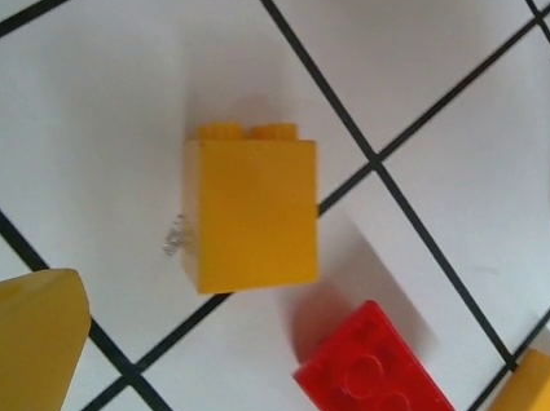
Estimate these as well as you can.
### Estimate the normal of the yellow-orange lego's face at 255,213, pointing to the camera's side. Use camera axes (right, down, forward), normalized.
(0.24, 0.10, -0.97)

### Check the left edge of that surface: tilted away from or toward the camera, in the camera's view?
toward

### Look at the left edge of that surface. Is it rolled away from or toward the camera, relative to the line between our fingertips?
toward

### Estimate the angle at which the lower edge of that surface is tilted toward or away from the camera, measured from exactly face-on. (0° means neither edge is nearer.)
7 degrees away

